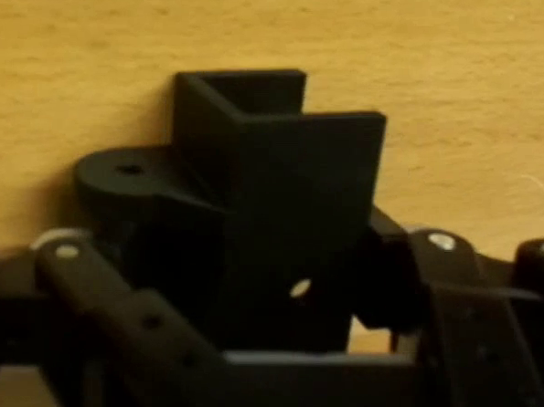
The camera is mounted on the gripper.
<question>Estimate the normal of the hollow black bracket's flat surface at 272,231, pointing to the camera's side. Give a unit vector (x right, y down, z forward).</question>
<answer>x=0.41, y=0.37, z=-0.83</answer>
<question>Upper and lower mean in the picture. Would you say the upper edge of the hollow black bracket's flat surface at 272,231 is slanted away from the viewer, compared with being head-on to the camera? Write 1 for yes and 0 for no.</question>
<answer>0</answer>
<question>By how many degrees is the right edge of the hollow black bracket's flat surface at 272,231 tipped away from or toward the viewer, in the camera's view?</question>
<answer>26° away.</answer>
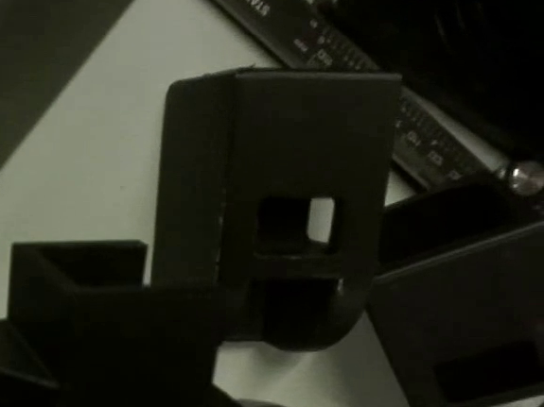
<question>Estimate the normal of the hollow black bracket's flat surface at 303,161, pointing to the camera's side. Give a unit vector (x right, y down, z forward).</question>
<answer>x=0.50, y=0.13, z=-0.85</answer>
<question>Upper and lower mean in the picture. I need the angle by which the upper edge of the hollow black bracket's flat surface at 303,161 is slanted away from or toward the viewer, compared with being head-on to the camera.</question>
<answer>5° toward.</answer>
